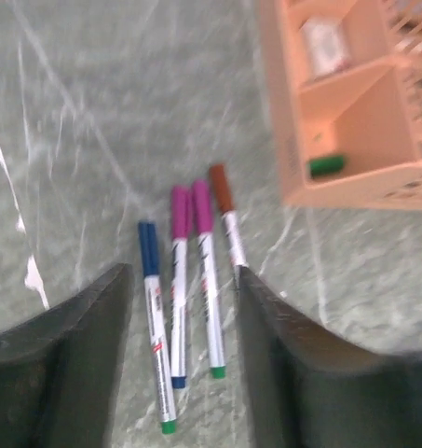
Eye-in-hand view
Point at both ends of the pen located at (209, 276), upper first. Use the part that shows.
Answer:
(200, 180) and (218, 378)
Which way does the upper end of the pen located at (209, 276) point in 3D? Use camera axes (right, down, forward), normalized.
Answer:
(-0.10, -0.96, 0.27)
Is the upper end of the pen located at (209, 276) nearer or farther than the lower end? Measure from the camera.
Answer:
farther
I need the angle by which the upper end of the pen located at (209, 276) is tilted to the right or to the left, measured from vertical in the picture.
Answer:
5° left
